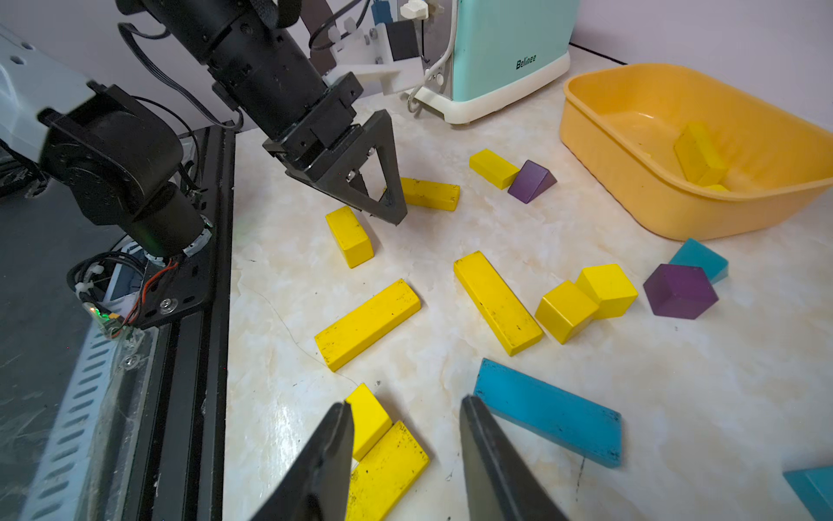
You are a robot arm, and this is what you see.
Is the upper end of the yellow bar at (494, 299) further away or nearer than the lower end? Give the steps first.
Ends: upper (463, 255); lower (528, 347)
Axis, lower to upper (right, down, forward): (-0.42, -0.69, 0.59)
Result: further away
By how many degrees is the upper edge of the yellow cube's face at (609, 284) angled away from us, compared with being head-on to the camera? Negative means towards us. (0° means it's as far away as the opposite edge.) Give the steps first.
Normal (right, down, forward): (-0.09, -0.63, -0.77)
Result: 38
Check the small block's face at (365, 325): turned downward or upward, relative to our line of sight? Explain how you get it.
Normal (right, down, forward): (-0.07, -0.62, -0.78)
Result: upward
